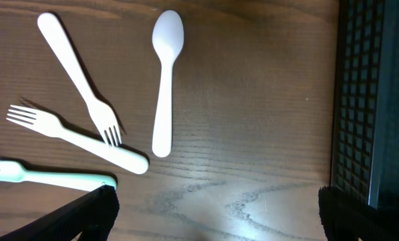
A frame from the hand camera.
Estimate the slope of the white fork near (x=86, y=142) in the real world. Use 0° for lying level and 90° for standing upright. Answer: 0 deg
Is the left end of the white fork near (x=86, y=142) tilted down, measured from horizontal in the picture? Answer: Nope
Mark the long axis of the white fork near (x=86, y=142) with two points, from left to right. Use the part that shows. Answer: (x=8, y=108) and (x=146, y=169)
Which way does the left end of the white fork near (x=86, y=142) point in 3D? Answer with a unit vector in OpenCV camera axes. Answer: [-0.91, -0.41, 0.02]
